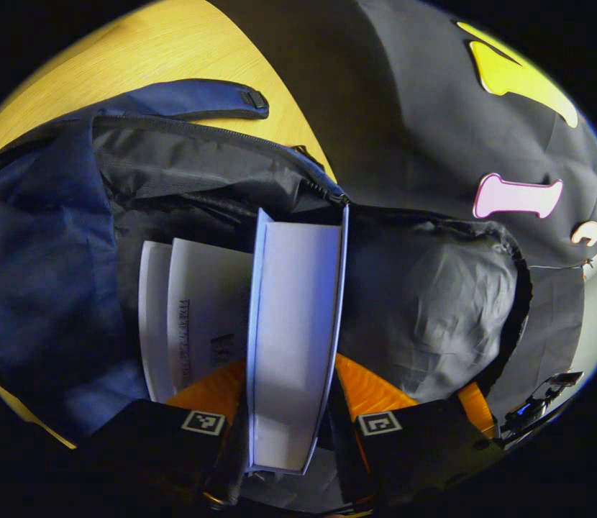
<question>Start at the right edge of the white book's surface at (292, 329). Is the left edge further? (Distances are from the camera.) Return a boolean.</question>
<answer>True</answer>
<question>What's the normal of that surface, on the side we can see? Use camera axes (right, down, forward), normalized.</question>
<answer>x=-0.12, y=-0.09, z=-0.99</answer>
